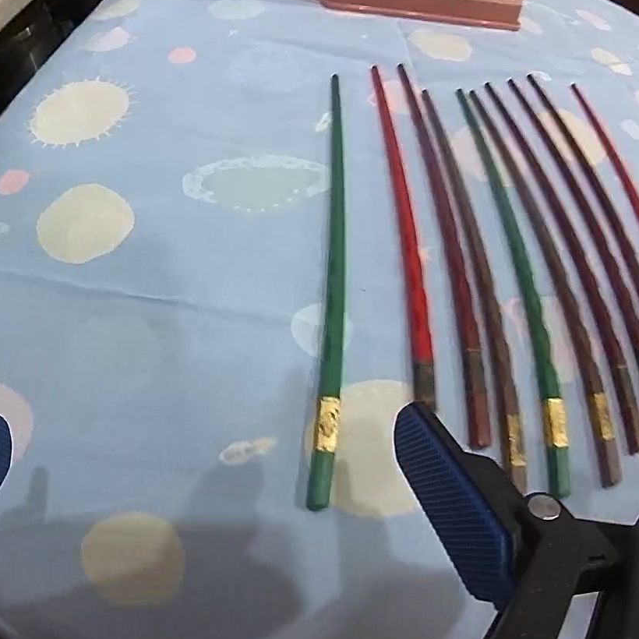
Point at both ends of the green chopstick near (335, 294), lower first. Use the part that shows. (316, 510) and (334, 75)
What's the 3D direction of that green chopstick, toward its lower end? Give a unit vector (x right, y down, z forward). [-0.06, 0.87, -0.49]
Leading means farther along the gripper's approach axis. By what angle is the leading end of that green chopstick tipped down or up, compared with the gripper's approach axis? up by 41°
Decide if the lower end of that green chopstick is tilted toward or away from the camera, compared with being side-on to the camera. toward the camera
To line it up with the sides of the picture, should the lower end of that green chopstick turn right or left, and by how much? turn it right by 2°
